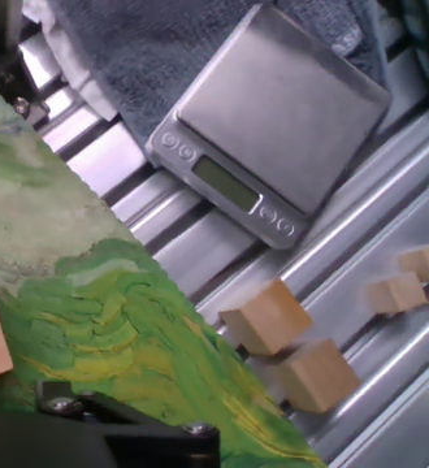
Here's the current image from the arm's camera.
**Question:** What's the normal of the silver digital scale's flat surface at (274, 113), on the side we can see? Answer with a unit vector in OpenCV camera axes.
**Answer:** x=0.37, y=-0.17, z=-0.91

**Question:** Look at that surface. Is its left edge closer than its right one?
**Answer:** Yep

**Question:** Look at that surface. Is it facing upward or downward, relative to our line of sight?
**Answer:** Upward

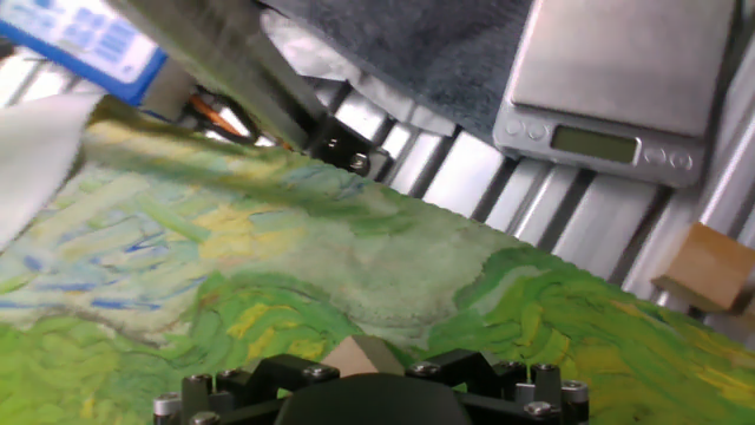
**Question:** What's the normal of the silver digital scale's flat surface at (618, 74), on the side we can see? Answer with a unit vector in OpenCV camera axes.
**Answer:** x=-0.23, y=-0.24, z=-0.94

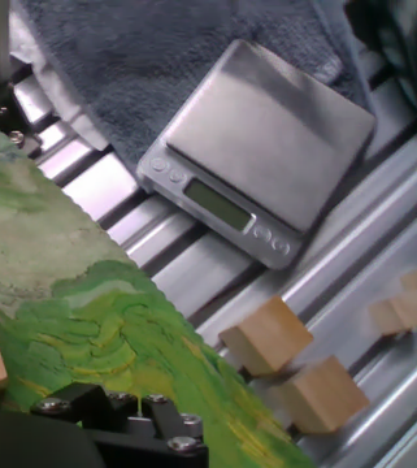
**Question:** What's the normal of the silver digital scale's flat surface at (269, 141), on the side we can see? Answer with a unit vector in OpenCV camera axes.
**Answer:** x=0.32, y=-0.31, z=-0.89

